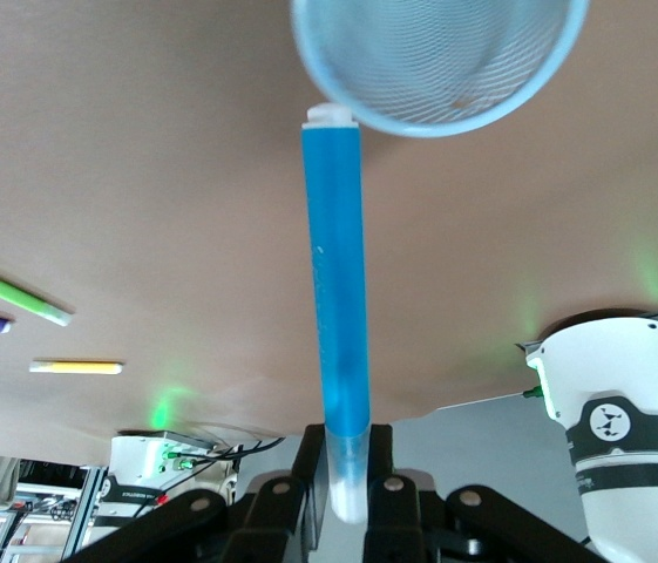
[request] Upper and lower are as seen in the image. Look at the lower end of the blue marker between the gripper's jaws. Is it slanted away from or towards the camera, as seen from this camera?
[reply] Away from the camera.
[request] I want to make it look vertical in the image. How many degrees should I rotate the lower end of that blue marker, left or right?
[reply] Turn it left by 3 degrees.
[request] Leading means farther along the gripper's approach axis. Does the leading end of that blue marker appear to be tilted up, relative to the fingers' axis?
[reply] No.
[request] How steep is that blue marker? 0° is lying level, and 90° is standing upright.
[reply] 37 degrees.
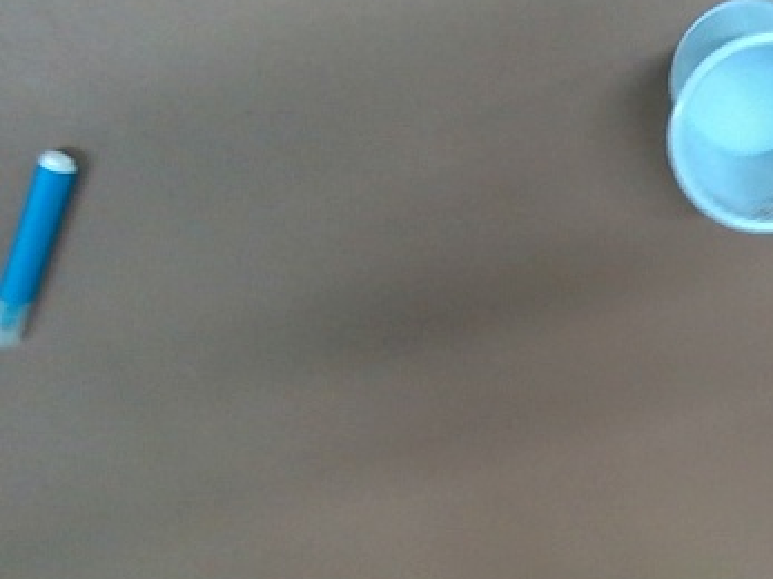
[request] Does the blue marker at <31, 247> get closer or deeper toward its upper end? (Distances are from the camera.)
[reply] Closer.
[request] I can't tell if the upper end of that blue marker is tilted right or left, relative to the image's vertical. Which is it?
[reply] Right.
